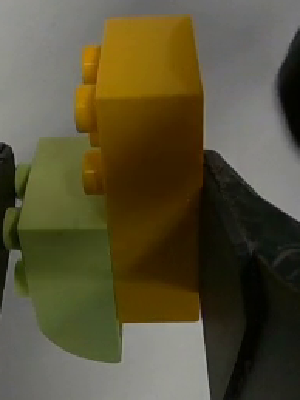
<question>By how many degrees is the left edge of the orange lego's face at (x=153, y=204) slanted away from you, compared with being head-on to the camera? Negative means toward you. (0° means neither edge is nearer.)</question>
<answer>-4</answer>
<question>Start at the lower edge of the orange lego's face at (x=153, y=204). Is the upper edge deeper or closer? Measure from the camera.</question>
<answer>closer</answer>
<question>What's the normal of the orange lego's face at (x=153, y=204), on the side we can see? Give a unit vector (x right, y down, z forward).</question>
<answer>x=0.05, y=0.65, z=-0.76</answer>
